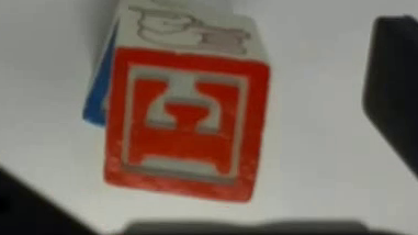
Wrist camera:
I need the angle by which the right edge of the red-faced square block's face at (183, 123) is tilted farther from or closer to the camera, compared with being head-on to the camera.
farther from the camera by 1 deg
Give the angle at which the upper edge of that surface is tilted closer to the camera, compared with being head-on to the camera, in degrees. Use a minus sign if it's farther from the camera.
24
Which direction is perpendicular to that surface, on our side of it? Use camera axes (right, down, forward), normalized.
[0.04, 0.40, -0.92]
